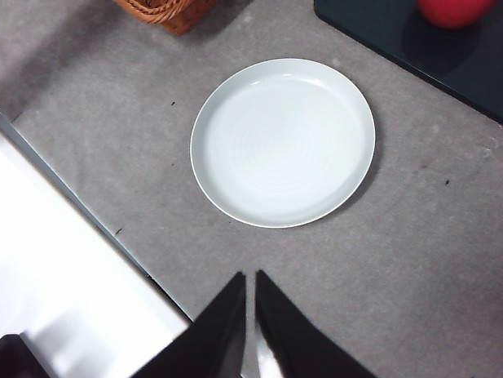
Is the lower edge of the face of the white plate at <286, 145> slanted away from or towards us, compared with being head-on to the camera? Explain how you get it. Normal (right, down, forward): x=-0.20, y=-0.31, z=-0.93
Result: Towards
